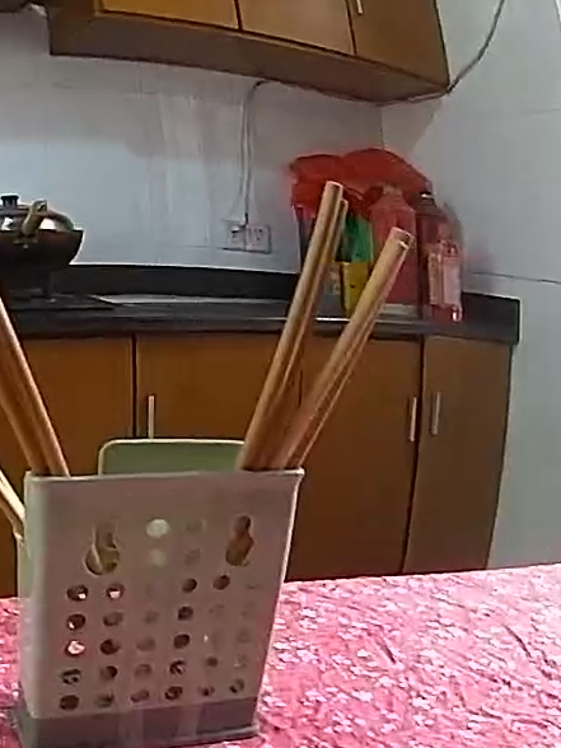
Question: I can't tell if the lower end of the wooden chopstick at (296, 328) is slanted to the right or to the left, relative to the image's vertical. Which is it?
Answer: left

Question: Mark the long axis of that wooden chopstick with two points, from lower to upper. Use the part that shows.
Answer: (246, 471) and (337, 182)

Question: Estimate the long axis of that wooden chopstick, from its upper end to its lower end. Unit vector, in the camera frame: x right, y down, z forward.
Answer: [-0.36, 0.93, 0.02]

